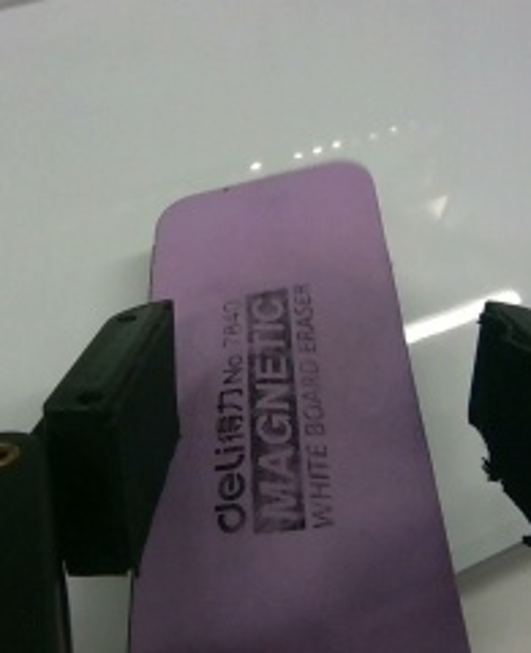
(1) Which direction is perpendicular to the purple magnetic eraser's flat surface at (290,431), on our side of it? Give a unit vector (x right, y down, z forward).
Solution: [-0.14, -0.54, -0.83]
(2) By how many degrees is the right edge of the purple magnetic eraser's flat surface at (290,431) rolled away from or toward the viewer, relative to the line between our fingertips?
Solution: toward by 7 degrees
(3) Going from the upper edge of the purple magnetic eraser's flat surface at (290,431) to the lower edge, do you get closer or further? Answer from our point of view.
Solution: closer
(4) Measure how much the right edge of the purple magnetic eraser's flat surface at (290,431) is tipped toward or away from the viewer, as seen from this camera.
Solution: toward by 6 degrees
